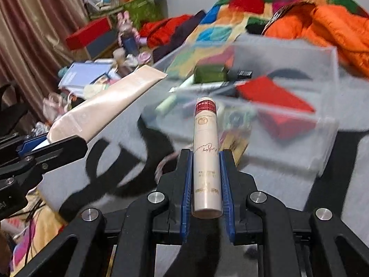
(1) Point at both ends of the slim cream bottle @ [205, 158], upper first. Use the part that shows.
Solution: [204, 97] and [206, 219]
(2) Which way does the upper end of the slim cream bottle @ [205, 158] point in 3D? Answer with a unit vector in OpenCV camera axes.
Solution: x=0.06, y=-0.75, z=0.66
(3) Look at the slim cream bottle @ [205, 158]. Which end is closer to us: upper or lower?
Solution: lower
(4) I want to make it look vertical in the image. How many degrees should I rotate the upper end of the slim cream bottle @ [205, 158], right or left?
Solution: turn it 1° right
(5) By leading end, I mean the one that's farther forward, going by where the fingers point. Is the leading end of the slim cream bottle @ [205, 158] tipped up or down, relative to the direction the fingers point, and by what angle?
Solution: 24° up
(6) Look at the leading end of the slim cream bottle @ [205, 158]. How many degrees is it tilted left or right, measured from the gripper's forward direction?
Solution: 0°
